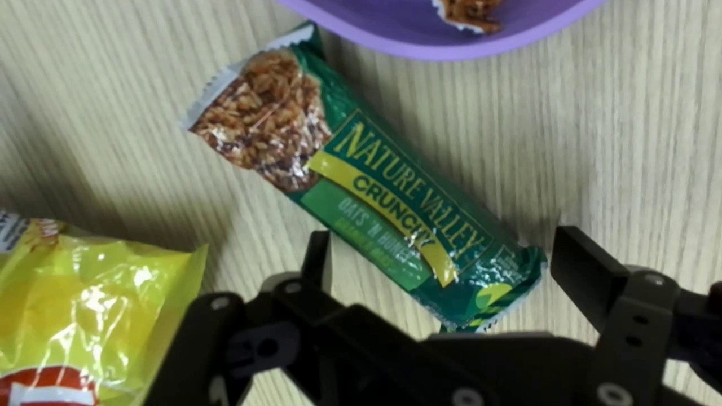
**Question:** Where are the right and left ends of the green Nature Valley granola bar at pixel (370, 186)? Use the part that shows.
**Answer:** (513, 310) and (226, 61)

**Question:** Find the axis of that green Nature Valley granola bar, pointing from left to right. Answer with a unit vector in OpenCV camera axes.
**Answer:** (0.74, 0.63, 0.22)

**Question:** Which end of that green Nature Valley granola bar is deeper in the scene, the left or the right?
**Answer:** Right.

